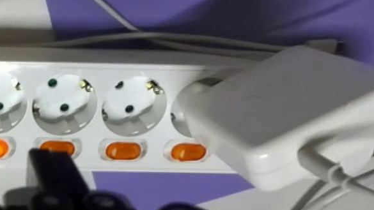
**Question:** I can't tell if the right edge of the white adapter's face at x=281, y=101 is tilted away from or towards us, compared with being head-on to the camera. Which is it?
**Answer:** Towards.

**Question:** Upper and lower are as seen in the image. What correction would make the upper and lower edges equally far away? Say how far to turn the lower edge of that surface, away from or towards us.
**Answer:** Turn it away from us by 56°.

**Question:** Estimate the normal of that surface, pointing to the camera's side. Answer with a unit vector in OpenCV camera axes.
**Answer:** (-0.31, -0.81, -0.50)

